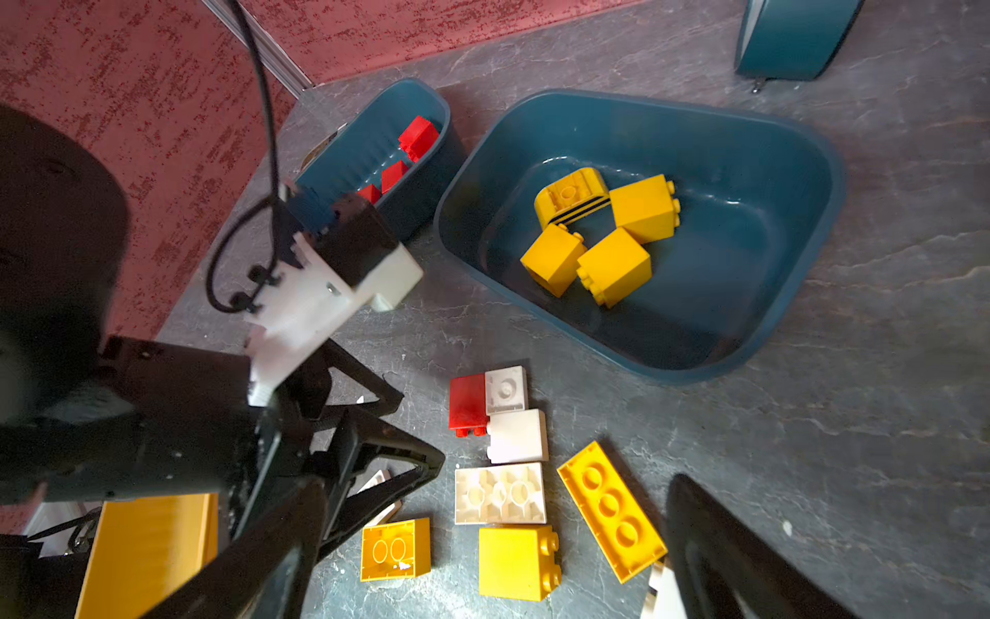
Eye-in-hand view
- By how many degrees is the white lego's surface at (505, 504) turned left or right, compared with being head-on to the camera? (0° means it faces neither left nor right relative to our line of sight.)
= left by 22 deg
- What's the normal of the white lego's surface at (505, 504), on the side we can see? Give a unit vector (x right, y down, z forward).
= (-0.40, -0.46, -0.80)
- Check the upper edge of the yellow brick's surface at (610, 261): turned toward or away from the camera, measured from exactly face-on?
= away from the camera
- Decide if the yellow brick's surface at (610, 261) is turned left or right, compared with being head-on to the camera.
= left
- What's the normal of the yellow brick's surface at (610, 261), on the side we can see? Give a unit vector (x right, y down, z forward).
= (-0.42, -0.36, -0.83)
